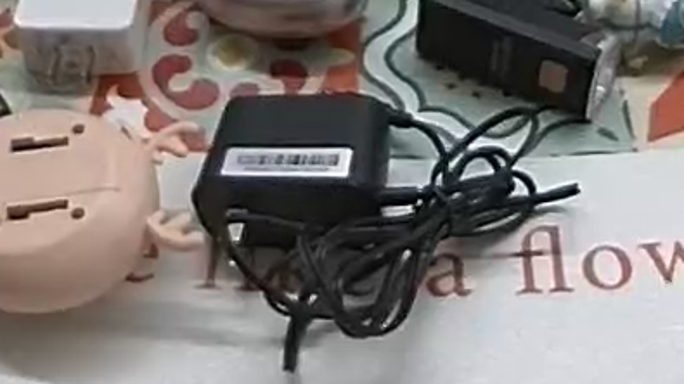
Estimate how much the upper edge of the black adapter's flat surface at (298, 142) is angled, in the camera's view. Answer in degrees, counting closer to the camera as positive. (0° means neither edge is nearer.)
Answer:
-47
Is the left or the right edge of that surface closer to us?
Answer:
Right
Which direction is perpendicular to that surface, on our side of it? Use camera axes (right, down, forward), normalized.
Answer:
(-0.12, -0.69, -0.72)
